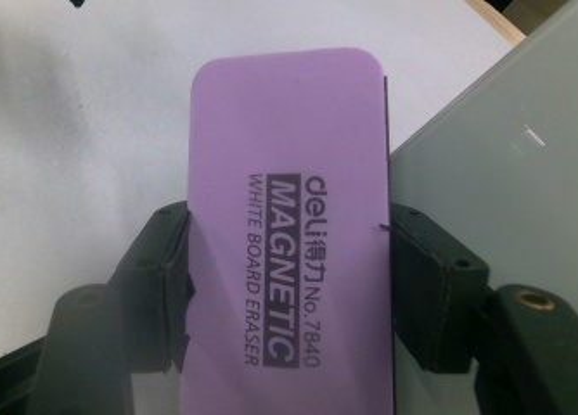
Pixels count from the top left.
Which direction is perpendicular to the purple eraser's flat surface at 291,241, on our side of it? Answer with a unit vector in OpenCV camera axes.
[-0.08, -0.14, -0.99]
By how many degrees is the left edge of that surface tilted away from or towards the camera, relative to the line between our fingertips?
11 deg away
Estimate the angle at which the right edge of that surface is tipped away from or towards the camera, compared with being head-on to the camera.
4 deg towards
